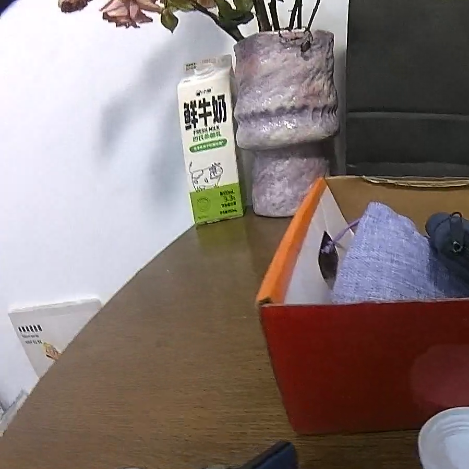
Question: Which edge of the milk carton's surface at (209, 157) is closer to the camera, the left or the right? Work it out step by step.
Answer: Normal (right, down, forward): (-0.12, 0.29, -0.95)
Result: Right.

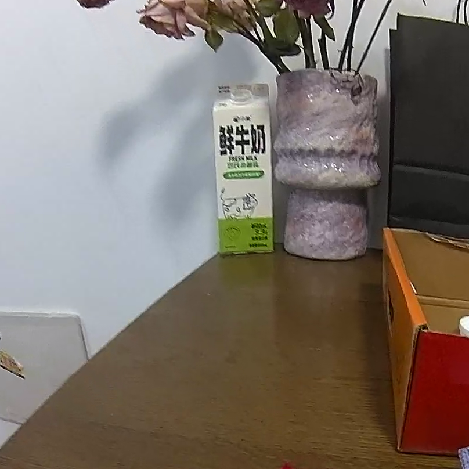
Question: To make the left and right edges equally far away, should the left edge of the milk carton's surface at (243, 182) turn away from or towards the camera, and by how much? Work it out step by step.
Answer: Normal (right, down, forward): (-0.08, 0.19, -0.98)
Result: Turn it towards the camera by 3°.

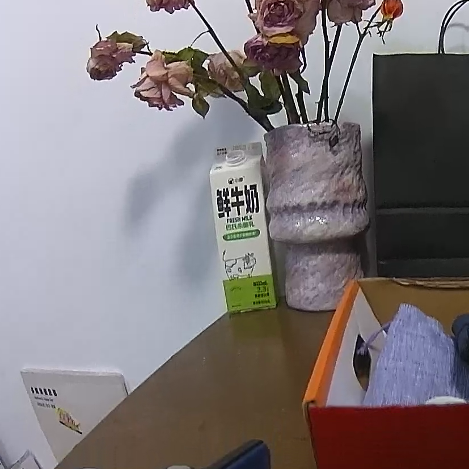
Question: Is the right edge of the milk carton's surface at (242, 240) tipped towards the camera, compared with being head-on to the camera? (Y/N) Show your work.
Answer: Normal (right, down, forward): (-0.20, 0.11, -0.97)
Result: Y

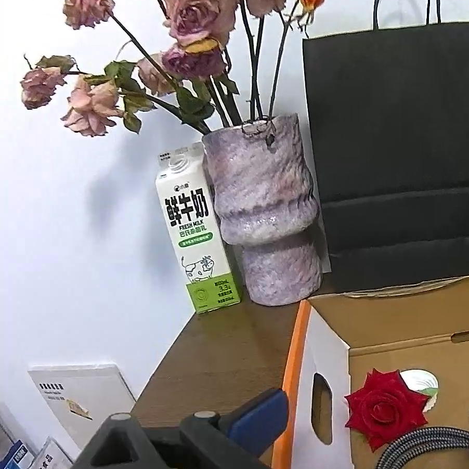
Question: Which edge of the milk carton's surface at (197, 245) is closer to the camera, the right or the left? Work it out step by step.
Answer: Normal (right, down, forward): (-0.11, 0.27, -0.96)
Result: Right.

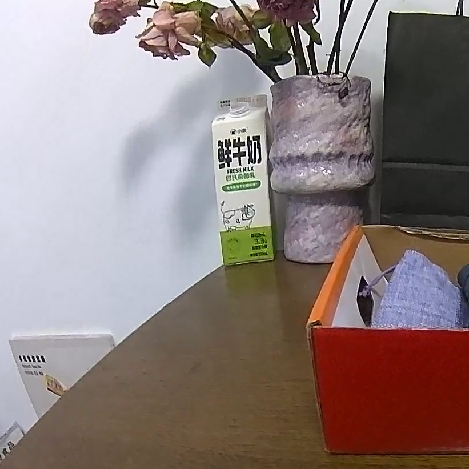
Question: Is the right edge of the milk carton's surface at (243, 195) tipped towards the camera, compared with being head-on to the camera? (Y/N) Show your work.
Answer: Normal (right, down, forward): (-0.19, 0.18, -0.97)
Result: Y

